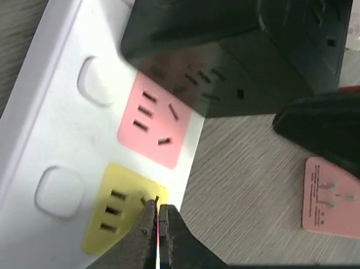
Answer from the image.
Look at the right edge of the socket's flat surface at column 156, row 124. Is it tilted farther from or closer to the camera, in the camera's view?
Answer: farther from the camera
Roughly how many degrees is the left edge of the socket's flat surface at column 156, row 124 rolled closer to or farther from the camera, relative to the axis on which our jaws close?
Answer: 43 degrees closer to the camera
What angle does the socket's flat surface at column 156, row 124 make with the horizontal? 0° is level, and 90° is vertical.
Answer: 0 degrees
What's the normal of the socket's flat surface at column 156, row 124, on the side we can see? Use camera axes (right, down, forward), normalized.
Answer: (0.72, -0.04, -0.70)
